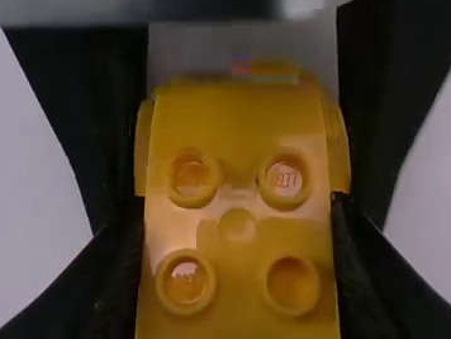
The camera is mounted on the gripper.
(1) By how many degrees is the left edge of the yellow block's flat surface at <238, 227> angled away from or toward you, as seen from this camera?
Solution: 2° toward me
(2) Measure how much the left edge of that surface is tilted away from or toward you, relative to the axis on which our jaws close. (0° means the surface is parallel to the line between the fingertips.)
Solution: 2° toward me
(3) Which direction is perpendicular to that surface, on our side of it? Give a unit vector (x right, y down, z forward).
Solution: (0.00, -0.16, -0.99)
